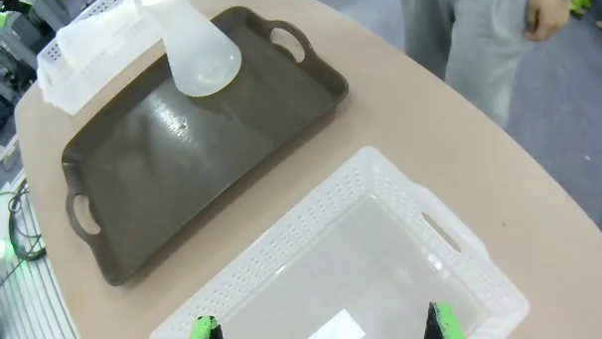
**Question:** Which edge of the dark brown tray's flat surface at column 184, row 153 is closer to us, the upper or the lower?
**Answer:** The lower edge

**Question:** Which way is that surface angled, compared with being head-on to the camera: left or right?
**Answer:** Left

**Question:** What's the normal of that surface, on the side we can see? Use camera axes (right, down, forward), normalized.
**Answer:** (-0.20, -0.43, -0.88)

